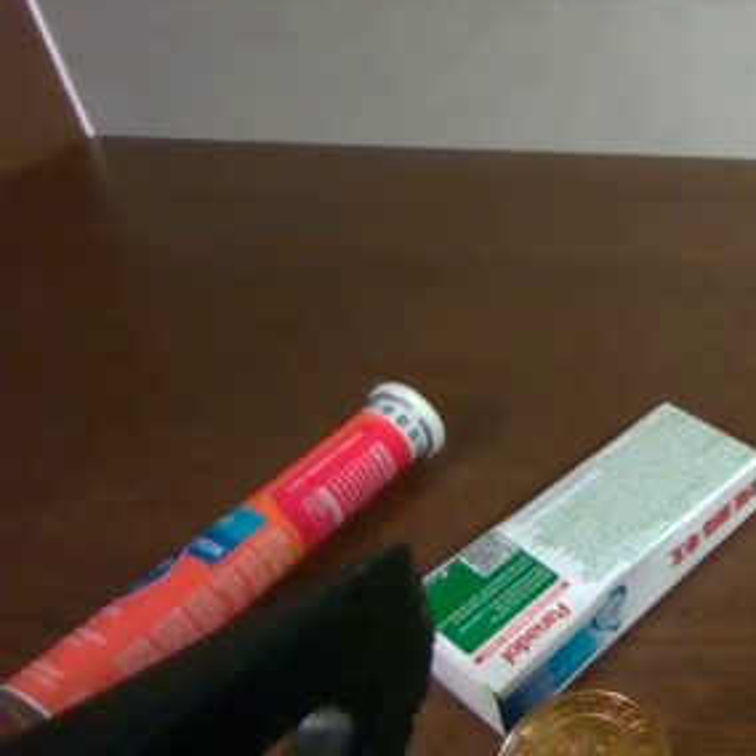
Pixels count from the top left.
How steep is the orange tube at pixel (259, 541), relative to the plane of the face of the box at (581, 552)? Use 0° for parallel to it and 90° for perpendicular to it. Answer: 0°
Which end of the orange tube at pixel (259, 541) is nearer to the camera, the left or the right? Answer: left
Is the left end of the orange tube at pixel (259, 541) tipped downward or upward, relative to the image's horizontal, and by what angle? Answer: down by 38°
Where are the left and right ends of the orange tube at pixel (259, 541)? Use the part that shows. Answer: (24, 722) and (430, 406)
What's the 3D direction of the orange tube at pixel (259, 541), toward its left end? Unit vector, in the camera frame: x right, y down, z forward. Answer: [-0.69, 0.54, -0.48]
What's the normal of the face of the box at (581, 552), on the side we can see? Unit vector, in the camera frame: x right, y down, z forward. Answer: [-0.22, -0.79, -0.57]
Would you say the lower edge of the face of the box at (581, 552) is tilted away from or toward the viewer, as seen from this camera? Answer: toward
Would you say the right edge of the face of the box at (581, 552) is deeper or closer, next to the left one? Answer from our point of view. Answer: closer
